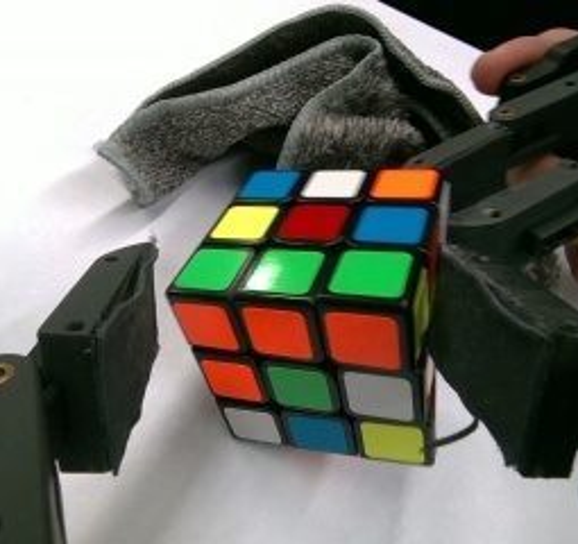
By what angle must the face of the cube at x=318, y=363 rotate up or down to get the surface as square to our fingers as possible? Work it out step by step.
Normal (right, down, forward): [-0.22, 0.60, -0.77]
Fingers: [-0.08, -0.30, 0.95]
Result: turn it 21 degrees up
